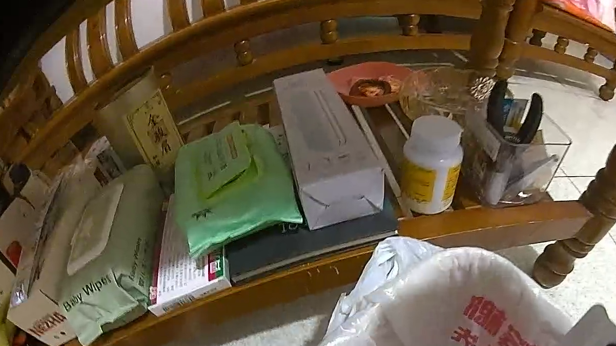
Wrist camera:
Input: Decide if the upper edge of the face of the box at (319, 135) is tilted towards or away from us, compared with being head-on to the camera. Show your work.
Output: Normal (right, down, forward): [-0.17, -0.76, -0.62]
Result: Away from us
